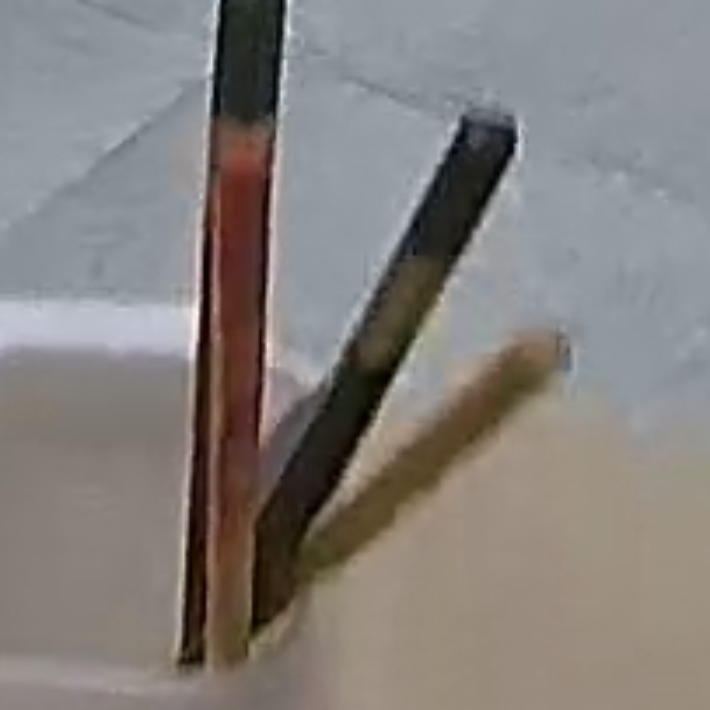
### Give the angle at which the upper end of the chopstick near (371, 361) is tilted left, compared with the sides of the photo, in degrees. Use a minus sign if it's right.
-28

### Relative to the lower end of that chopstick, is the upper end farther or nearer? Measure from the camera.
Nearer

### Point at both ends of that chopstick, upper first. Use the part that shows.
(500, 112) and (236, 606)

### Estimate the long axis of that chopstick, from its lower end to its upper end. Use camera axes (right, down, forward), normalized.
(0.36, -0.71, -0.61)

